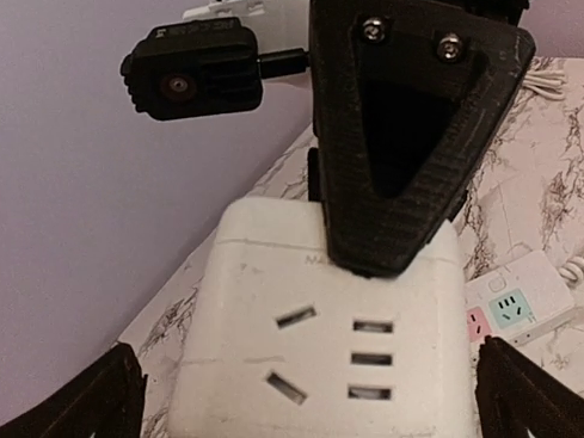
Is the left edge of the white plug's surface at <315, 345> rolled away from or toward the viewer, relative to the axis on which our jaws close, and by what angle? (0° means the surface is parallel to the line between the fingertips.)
0°.

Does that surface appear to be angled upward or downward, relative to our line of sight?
Up.

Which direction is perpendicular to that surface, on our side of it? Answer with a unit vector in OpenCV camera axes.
(-0.04, -0.53, -0.85)

